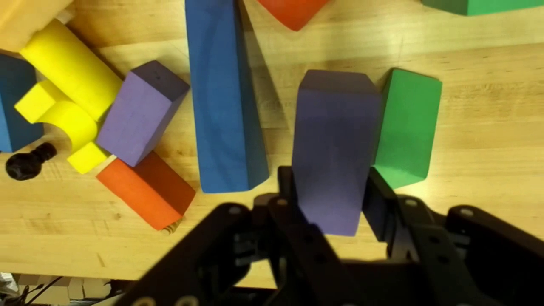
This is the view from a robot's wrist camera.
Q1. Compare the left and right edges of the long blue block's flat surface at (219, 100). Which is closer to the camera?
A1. Right.

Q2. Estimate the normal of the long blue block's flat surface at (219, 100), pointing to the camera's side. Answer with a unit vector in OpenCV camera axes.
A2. [-0.20, 0.07, -0.98]

